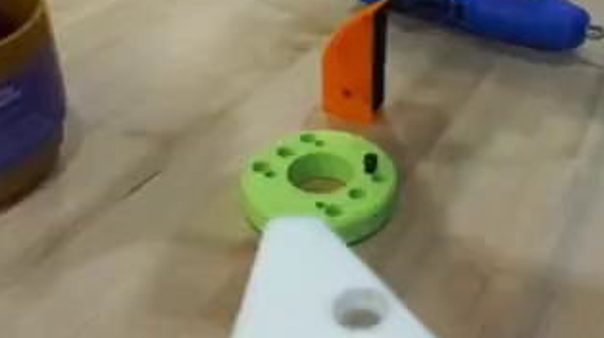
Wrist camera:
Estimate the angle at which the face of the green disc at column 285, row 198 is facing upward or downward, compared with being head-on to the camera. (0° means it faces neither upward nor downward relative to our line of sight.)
Up by 48°
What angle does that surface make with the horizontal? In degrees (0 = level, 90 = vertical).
1°
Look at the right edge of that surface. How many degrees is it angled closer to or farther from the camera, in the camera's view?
Closer by 5°
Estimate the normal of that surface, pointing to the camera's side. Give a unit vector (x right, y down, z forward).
(-0.05, -0.77, -0.64)
